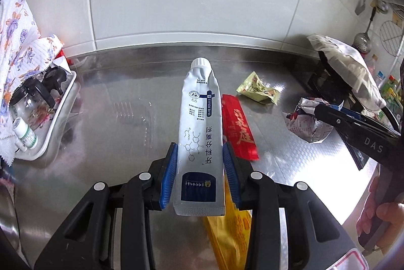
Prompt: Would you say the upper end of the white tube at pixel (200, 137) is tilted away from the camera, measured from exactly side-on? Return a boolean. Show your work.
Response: Ends: upper (202, 57); lower (199, 216)
Axis, lower to upper (right, down, forward): x=0.02, y=-0.92, z=0.39
Result: true

